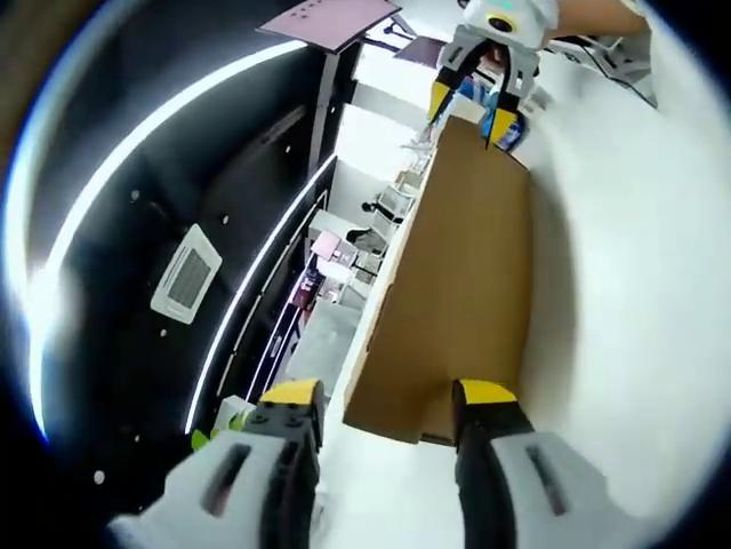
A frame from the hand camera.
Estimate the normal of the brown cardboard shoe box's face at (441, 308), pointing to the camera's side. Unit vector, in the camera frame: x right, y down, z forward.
[0.24, -0.32, -0.92]
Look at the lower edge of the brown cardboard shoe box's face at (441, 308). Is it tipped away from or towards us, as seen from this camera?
Towards
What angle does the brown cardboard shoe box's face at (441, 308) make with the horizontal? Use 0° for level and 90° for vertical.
89 degrees
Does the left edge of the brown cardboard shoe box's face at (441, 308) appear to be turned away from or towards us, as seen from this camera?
Towards
